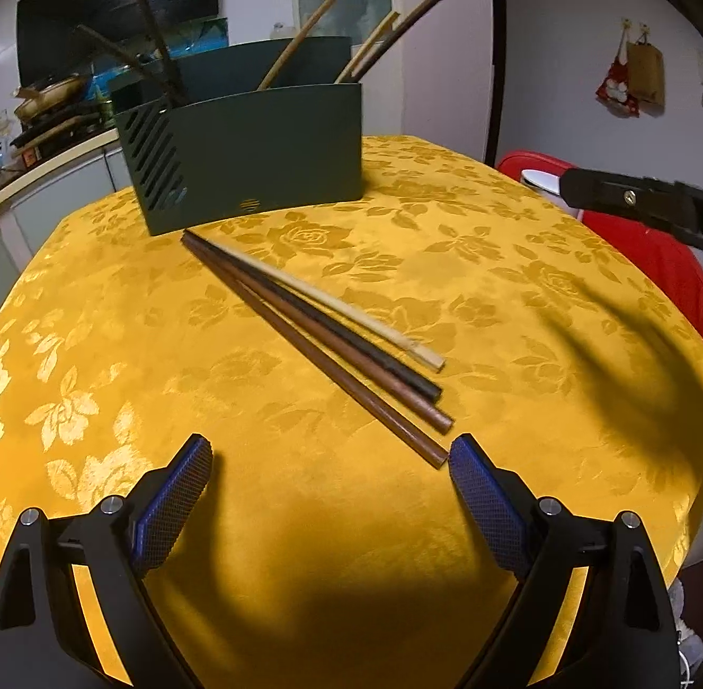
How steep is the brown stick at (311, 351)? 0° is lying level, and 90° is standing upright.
0°
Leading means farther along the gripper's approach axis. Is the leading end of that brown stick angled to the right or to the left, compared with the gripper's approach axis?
Left
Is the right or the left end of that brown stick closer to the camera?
Right
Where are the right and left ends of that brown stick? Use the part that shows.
(443, 463) and (180, 237)
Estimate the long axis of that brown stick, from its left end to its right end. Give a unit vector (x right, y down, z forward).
(0.69, 0.53, -0.49)
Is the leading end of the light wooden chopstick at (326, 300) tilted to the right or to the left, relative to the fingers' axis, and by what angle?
Left by 52°
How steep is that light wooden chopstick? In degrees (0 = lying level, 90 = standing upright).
0°
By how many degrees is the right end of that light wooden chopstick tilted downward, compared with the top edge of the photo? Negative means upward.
28
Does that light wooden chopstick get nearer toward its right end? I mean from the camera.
Yep
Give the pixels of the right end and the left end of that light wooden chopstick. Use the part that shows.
(443, 365) and (208, 240)
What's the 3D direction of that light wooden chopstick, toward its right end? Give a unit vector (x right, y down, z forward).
(0.78, 0.47, -0.42)
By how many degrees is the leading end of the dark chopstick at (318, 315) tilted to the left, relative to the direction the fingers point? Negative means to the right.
48
